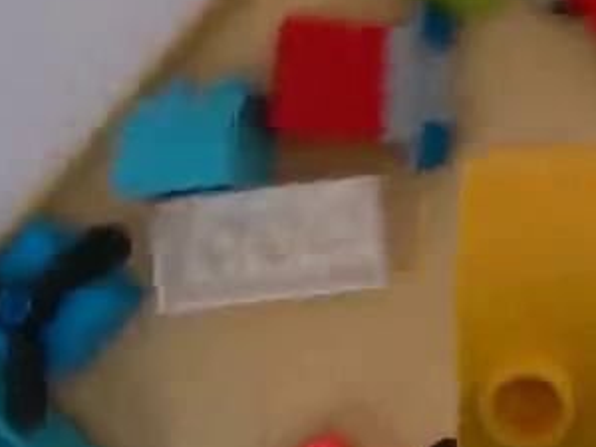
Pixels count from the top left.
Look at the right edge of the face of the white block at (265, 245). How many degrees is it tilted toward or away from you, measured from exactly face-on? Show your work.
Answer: Normal (right, down, forward): x=-0.34, y=0.03, z=-0.94
Result: toward me by 22 degrees
